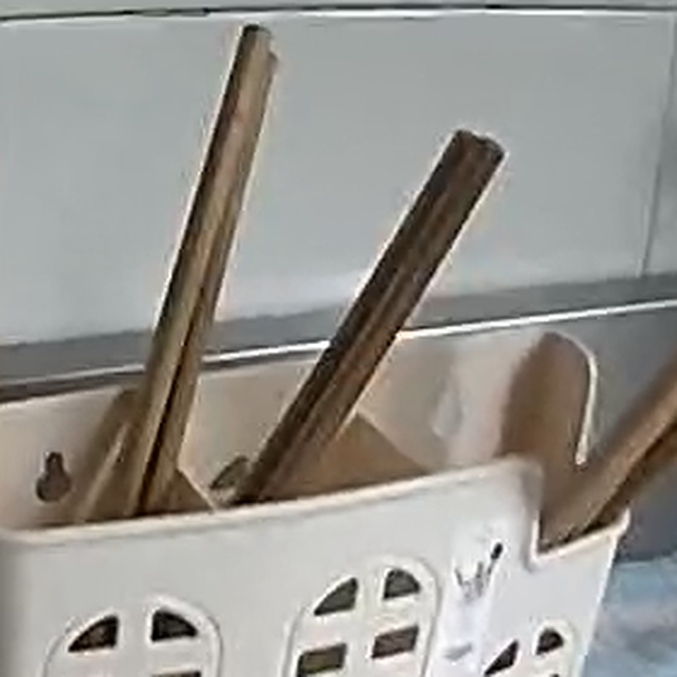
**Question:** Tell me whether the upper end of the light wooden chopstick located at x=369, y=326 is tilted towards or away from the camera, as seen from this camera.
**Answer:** Towards the camera.

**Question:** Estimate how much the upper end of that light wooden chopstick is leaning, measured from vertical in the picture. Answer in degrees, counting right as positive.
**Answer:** 32

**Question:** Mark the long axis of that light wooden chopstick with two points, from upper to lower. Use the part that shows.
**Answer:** x=486, y=136 and x=249, y=514

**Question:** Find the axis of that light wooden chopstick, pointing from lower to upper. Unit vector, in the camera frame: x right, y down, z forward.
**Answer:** (0.51, -0.81, -0.28)

